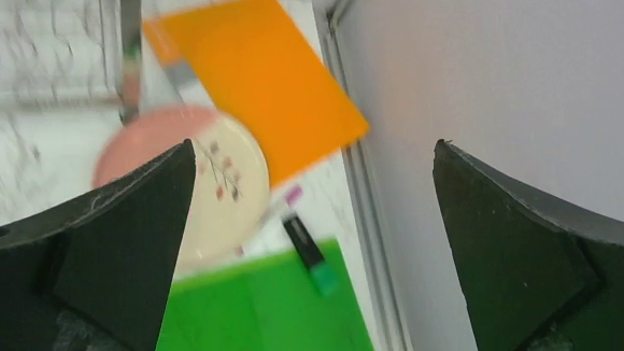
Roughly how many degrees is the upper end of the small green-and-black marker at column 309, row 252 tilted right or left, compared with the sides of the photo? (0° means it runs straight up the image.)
30° left.
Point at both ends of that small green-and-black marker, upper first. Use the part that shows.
column 286, row 214 and column 332, row 292
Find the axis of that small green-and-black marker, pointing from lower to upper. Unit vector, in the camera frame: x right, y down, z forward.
(-0.53, -0.83, 0.17)
